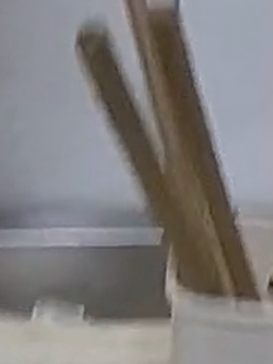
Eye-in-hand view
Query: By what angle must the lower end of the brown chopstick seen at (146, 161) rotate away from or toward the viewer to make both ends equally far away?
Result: turn it 40 degrees toward the viewer
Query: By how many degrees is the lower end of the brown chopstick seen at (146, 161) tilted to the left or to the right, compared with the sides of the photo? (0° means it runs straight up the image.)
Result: 26 degrees right
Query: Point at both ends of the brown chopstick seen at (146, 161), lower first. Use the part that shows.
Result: (214, 296) and (82, 26)
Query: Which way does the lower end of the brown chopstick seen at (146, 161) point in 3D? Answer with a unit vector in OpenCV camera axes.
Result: [0.36, 0.68, 0.63]
